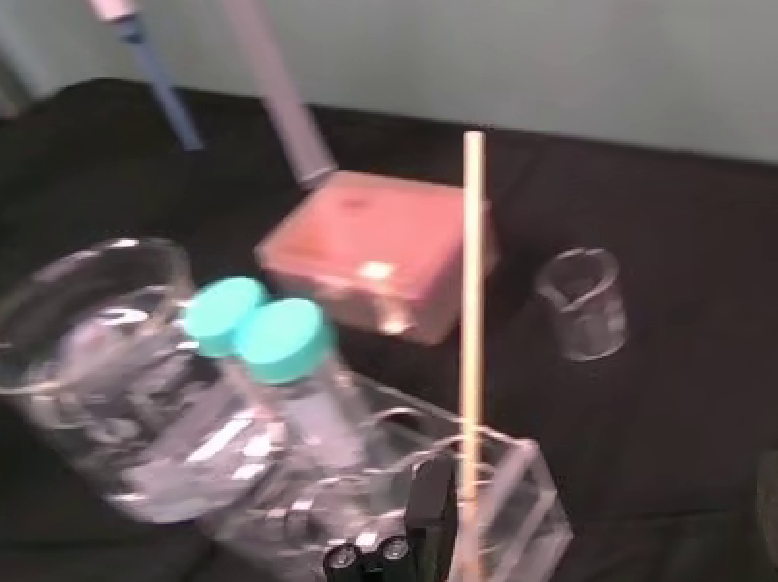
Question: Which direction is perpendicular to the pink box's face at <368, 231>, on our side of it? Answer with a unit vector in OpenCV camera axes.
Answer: (-0.33, -0.69, -0.65)

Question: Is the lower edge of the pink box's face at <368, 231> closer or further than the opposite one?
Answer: closer

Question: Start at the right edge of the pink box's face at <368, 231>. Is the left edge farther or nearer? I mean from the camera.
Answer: farther

